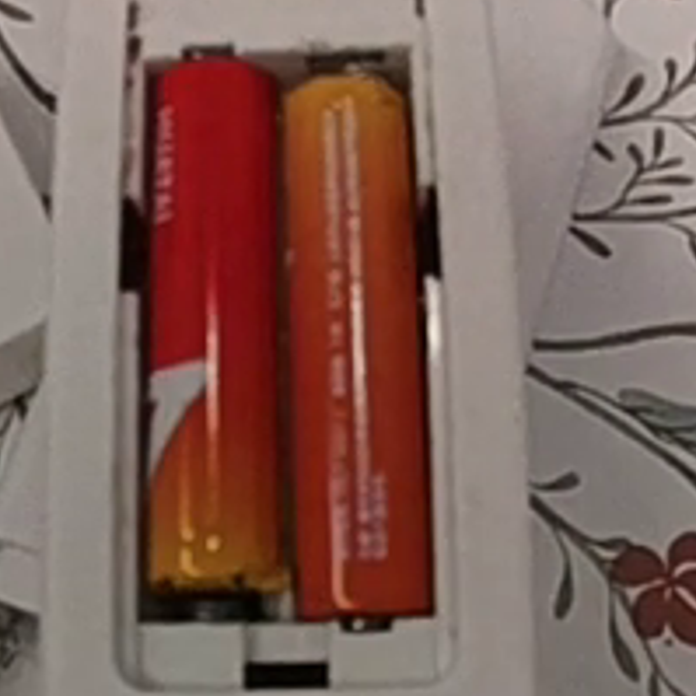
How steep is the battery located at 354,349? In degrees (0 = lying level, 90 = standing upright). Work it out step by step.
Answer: Ends: upper 338,74; lower 367,624
Axis, lower to upper (right, down, forward): x=-0.05, y=-0.95, z=0.31
Up: x=-0.02, y=-0.42, z=-0.91
Result: 7 degrees.
